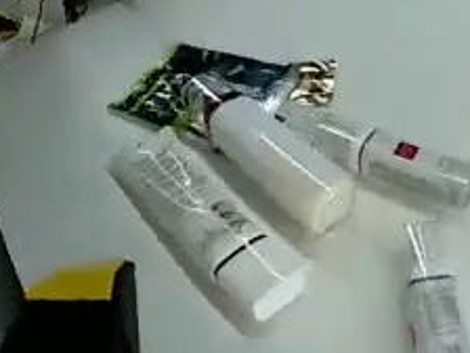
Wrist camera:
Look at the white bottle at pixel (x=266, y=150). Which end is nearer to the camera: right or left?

the right end

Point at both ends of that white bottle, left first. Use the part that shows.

(x=190, y=79) and (x=344, y=218)

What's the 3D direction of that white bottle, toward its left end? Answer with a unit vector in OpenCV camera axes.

(-0.55, -0.57, 0.61)

